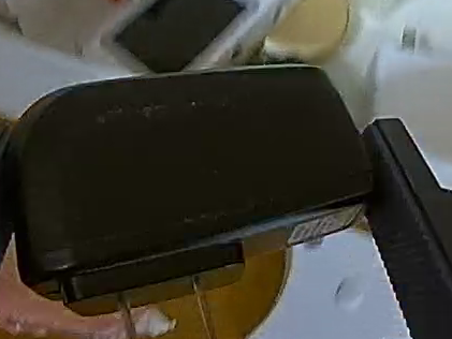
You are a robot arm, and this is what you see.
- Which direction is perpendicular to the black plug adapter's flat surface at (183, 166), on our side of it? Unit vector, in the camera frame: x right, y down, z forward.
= x=0.03, y=-0.40, z=-0.92
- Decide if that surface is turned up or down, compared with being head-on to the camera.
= up
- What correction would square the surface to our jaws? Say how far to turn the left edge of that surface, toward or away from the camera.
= turn it 1° toward the camera
